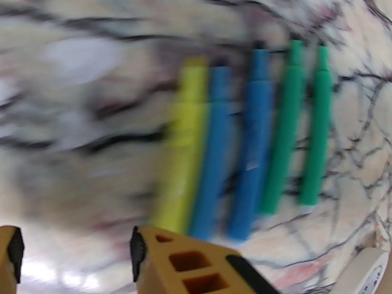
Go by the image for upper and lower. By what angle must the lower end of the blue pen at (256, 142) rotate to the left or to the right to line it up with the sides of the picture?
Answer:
Turn it right by 6°
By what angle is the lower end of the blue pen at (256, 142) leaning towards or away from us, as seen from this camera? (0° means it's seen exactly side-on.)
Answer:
Towards by 4°
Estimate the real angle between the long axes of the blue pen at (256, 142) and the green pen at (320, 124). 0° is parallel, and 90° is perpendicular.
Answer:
2°
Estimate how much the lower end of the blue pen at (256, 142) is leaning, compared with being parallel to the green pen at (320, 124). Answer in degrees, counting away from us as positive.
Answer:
1
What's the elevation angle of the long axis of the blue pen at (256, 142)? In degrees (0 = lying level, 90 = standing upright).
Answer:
3°
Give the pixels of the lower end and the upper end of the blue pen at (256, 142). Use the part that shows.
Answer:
(237, 240) and (260, 41)
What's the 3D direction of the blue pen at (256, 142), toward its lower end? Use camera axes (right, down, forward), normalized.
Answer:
[-0.12, 0.99, -0.04]
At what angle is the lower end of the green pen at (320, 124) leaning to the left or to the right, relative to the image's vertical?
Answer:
Left by 5°
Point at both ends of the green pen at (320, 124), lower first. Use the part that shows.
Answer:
(307, 205) and (321, 41)
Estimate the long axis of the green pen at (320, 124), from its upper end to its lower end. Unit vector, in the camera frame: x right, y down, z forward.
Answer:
[-0.16, 0.99, -0.04]
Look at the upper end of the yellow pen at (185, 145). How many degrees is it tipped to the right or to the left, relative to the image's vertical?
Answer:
Right by 8°
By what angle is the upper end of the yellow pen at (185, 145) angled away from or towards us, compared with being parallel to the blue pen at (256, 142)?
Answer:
Towards by 1°
